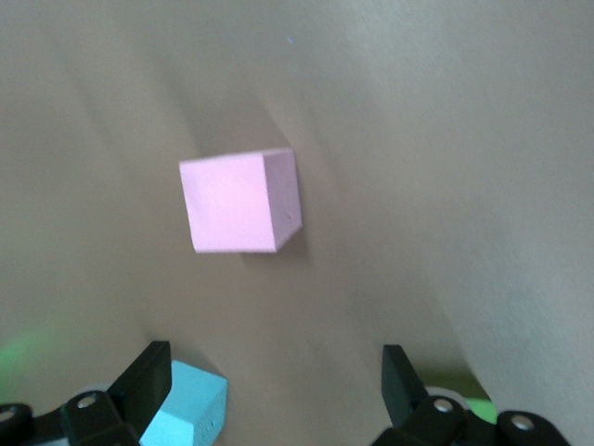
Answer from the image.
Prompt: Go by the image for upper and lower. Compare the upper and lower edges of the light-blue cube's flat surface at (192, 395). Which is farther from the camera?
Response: The upper edge.

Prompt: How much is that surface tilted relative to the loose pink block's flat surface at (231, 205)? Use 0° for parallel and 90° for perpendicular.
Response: 89 degrees.

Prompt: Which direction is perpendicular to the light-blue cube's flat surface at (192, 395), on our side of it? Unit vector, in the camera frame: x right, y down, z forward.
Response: x=0.15, y=-0.94, z=-0.30

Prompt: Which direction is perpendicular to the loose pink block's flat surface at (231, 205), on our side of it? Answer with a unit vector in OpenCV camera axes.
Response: x=-0.28, y=0.23, z=-0.93

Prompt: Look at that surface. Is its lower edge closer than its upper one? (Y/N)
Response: N

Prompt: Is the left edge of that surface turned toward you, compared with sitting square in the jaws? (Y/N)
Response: N

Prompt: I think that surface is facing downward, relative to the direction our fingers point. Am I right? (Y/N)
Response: Y

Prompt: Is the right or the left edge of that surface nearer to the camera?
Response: The right edge.

